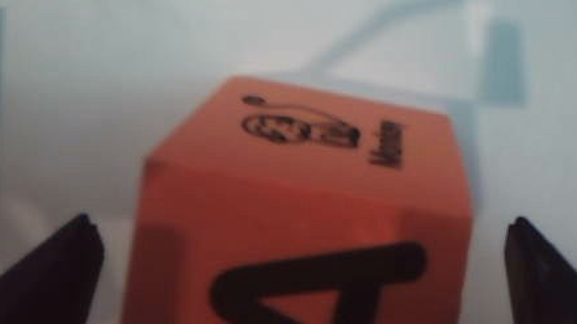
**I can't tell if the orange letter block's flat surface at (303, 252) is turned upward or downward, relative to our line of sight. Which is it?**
Down

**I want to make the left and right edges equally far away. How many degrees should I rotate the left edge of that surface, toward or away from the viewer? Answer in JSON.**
{"turn": "toward", "degrees": 7}

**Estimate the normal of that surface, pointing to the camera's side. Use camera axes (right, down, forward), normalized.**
x=-0.14, y=0.30, z=-0.94

